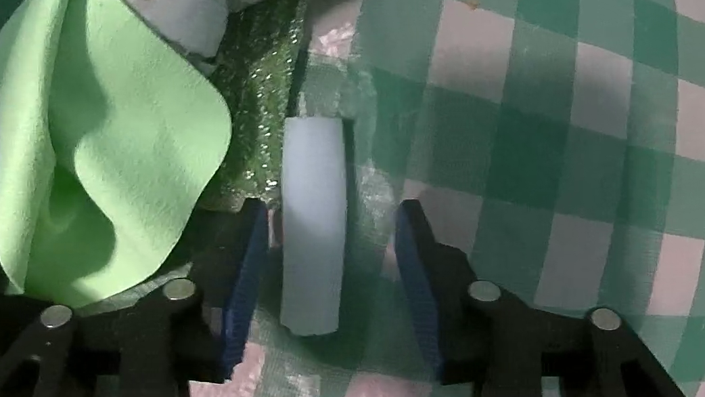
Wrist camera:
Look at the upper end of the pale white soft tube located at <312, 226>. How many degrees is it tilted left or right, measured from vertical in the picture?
1° right
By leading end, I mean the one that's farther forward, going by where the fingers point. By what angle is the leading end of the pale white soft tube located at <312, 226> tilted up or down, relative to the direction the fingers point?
60° up
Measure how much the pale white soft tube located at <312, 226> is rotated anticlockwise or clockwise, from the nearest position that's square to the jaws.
1° clockwise
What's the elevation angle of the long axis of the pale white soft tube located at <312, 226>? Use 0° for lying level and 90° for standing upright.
6°
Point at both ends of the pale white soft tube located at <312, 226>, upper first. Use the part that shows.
<314, 117> and <311, 335>
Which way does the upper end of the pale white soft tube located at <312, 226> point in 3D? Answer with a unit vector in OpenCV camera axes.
(0.00, -1.00, 0.04)
